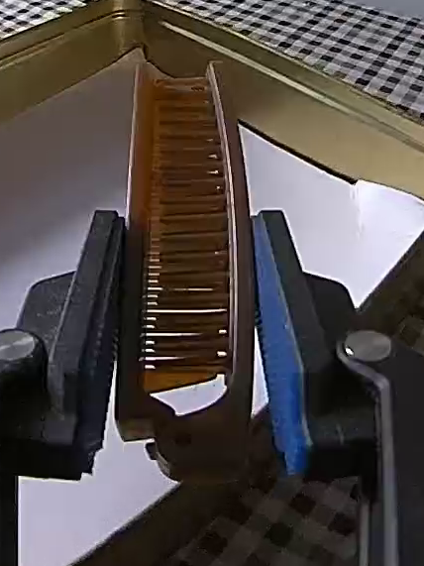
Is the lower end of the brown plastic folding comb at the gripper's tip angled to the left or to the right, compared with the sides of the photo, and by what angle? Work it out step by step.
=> Ends: lower 191,482; upper 186,61
Result: Right by 1 degree
